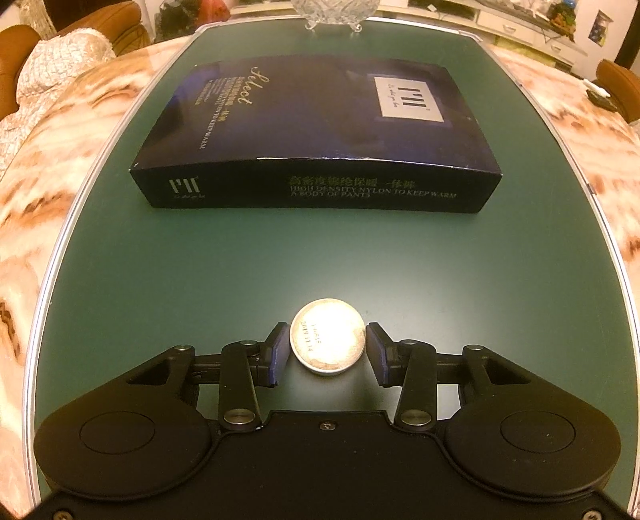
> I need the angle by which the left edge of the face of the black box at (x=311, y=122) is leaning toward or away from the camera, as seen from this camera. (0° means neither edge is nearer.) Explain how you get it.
Normal (right, down, forward): [0.00, -0.44, -0.90]
Result: 2° away from the camera.
